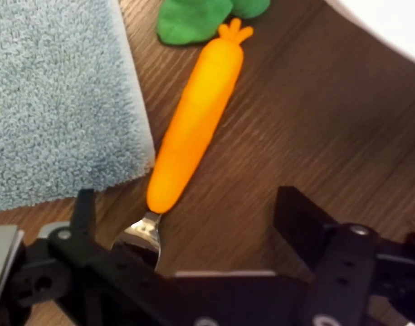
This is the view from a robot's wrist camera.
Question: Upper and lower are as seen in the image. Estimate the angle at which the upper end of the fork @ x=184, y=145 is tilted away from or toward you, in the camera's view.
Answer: toward by 6 deg

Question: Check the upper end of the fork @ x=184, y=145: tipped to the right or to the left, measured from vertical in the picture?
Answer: right

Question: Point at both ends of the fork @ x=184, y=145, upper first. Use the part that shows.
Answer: x=239, y=19 and x=134, y=259

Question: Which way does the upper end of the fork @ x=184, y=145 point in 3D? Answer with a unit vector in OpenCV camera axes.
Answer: [0.40, -0.91, -0.11]

